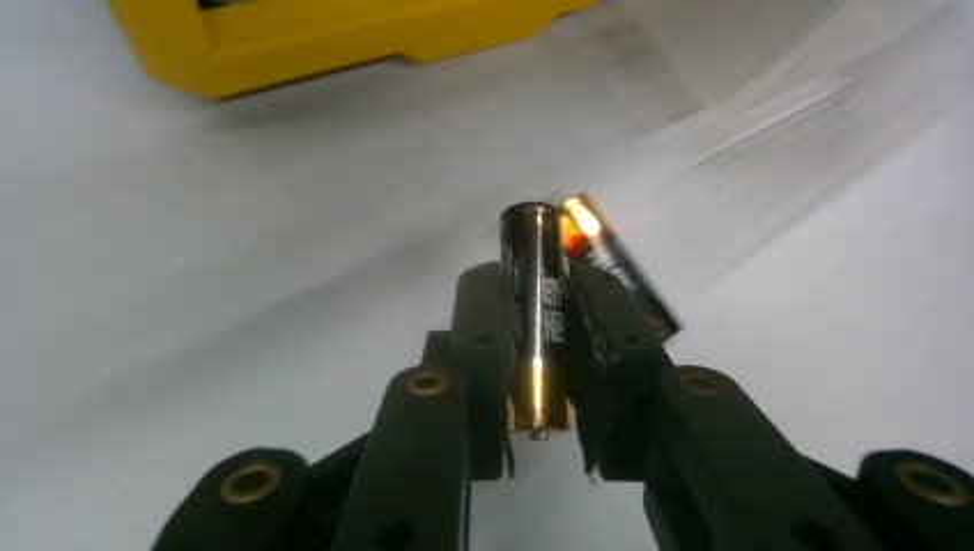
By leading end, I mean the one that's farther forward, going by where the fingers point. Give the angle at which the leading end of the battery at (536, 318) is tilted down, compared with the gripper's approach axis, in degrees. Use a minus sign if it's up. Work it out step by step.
Ends: upper (530, 202); lower (541, 439)
Axis, lower to upper (right, down, forward): [-0.03, -0.98, 0.20]
Fingers: [0.00, -0.30, 0.95]
Result: -61
